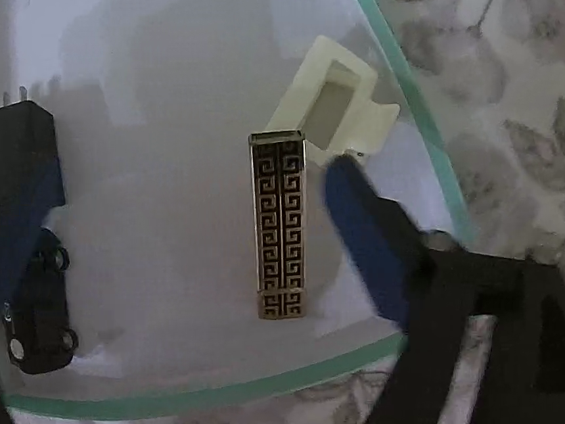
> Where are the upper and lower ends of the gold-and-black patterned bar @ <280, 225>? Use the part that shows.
<275, 131> and <281, 319>
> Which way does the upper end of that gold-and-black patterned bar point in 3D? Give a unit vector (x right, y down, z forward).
(-0.05, -0.93, -0.37)
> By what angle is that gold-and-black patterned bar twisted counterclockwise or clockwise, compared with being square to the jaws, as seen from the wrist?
6° counterclockwise
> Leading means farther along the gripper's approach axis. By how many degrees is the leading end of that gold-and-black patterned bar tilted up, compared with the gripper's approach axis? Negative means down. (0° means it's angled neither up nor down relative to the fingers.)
73
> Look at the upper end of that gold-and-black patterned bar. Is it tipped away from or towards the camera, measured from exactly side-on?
Towards
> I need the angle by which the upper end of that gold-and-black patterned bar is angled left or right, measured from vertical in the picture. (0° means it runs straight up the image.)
2° left
